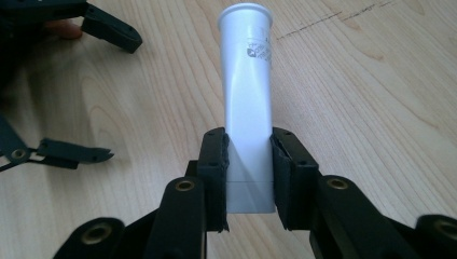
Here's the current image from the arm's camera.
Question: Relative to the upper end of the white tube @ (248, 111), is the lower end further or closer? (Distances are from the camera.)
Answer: Closer

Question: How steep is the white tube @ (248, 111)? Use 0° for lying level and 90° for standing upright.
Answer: 6 deg

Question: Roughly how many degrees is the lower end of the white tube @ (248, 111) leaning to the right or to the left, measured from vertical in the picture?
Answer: Right by 3 deg

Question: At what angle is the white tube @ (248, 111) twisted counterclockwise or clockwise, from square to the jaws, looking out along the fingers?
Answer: CCW by 2 deg

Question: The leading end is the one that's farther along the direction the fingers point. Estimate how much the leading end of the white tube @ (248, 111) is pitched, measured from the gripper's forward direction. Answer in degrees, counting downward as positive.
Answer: -61

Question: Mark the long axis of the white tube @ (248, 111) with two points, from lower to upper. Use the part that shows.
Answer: (253, 212) and (242, 3)

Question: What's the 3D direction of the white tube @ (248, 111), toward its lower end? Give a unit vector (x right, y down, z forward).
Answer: [0.03, 0.98, -0.19]

